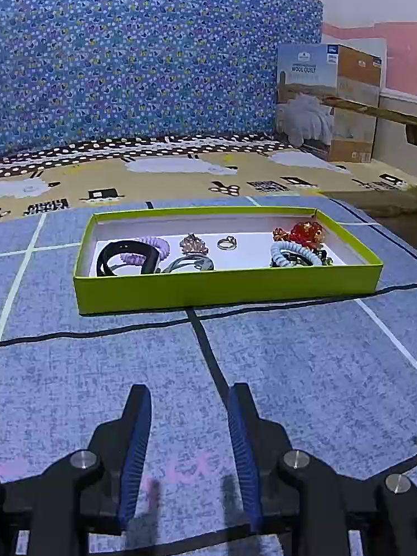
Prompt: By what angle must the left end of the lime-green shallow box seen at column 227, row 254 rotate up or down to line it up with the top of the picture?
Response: Turn it 2° up.

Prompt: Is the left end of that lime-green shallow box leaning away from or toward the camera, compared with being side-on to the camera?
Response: Toward the camera.

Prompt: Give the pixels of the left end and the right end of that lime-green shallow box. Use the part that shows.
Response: column 72, row 263 and column 381, row 252

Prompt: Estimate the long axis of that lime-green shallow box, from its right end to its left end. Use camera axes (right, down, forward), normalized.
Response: [-0.98, 0.06, -0.19]

